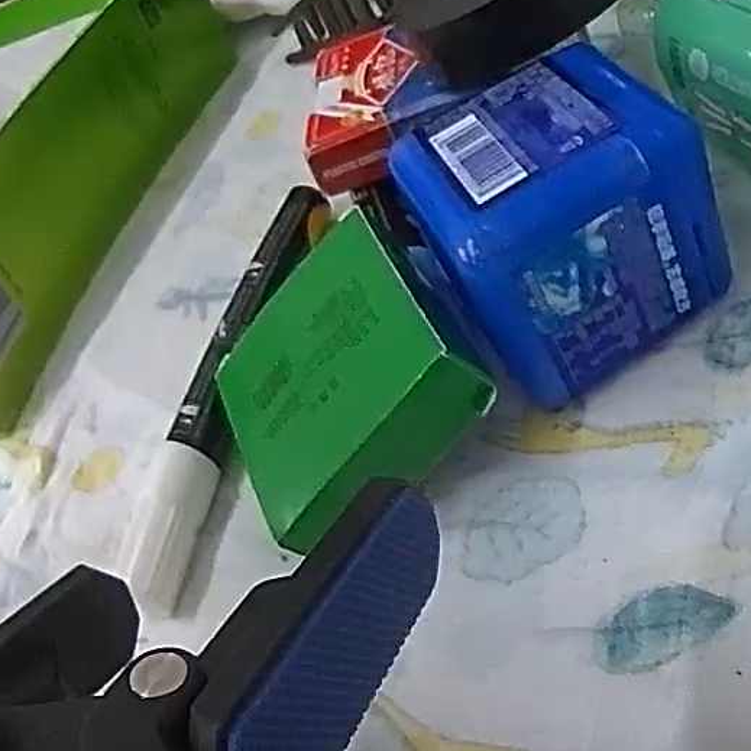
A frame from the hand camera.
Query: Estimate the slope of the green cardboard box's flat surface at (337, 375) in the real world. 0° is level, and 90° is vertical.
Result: 18°.
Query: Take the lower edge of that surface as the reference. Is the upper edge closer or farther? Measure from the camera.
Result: Farther.
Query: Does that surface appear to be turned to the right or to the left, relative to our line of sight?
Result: To the left.
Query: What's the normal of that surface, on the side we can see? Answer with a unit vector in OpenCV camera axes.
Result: [-0.68, -0.37, -0.64]
